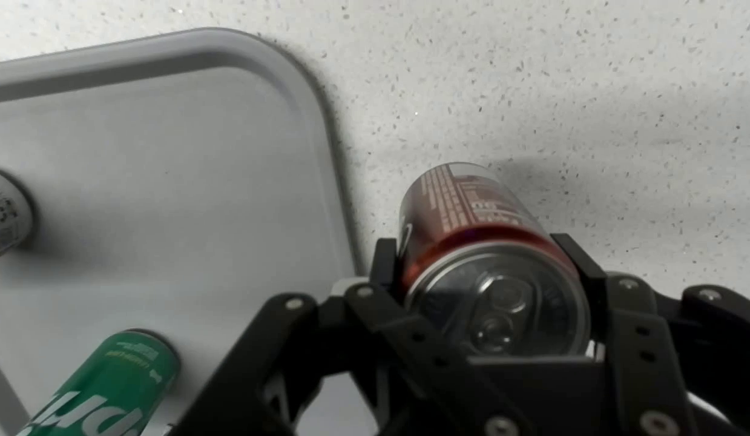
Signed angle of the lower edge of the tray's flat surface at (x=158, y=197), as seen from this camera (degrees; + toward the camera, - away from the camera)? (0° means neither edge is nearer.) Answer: -23
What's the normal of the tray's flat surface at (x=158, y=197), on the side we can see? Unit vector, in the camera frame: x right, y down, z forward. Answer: (-0.05, 0.39, -0.92)
